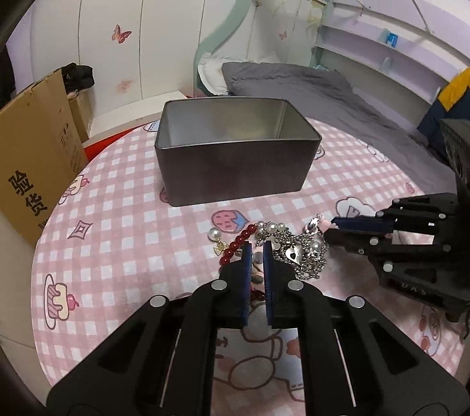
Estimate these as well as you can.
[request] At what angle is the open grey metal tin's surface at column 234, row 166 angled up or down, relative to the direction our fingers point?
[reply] Down by 36 degrees.
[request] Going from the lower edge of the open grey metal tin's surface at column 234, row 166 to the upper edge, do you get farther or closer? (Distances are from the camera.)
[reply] Closer.
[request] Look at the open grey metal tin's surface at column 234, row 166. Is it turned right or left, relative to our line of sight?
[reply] Right.
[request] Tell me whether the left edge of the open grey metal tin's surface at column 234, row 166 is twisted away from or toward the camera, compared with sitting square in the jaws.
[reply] Toward the camera.
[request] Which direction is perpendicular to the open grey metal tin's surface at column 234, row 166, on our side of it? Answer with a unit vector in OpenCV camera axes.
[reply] (0.21, 0.78, -0.59)
